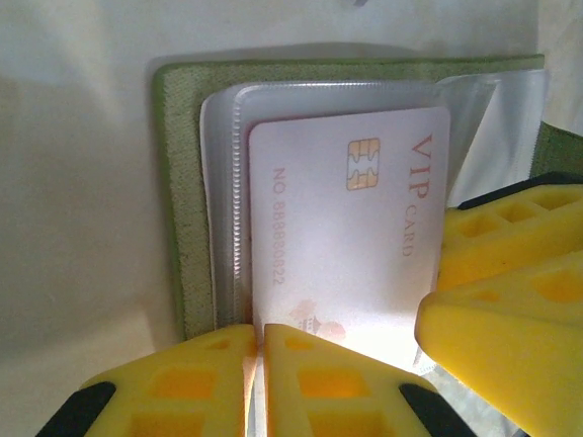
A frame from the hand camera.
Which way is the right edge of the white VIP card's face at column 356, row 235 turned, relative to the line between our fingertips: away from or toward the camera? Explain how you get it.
Normal (right, down, forward): x=0.50, y=0.32, z=-0.80
Line between the fingertips: x=1.00, y=0.00, z=0.09
Result: away
